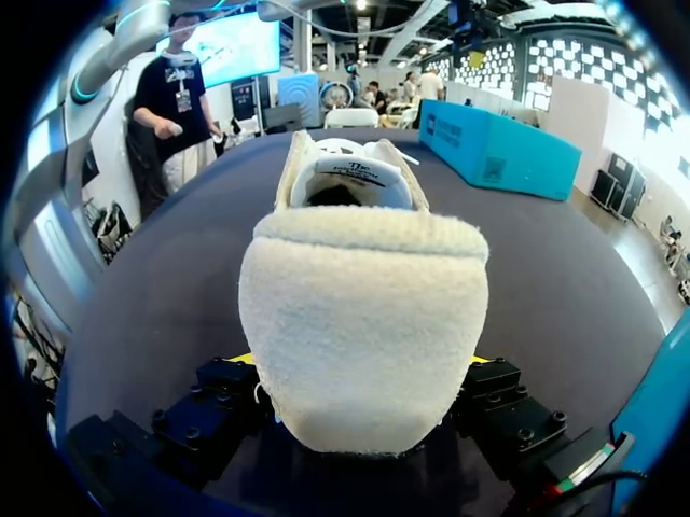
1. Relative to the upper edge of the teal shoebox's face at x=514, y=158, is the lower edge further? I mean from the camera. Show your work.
Normal (right, down, forward): x=0.00, y=0.67, z=-0.74
Result: yes
